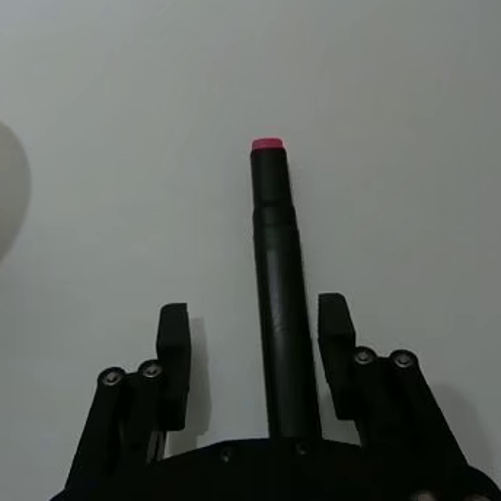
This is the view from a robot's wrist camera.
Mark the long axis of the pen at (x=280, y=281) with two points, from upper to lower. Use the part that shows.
(x=266, y=138) and (x=295, y=440)

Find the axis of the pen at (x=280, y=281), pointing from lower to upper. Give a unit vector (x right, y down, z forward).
x=-0.07, y=-0.93, z=0.36

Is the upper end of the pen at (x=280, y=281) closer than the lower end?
No.

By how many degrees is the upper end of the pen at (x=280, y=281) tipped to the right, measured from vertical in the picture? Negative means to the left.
-5

